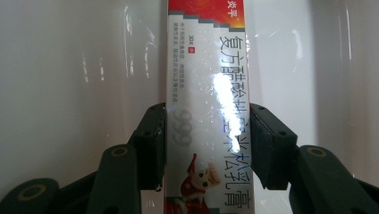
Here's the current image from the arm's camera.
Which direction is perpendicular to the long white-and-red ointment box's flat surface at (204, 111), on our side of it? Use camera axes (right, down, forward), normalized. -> (0.00, -0.16, -0.99)
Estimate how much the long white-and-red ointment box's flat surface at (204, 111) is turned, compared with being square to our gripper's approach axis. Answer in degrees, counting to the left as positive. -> 1
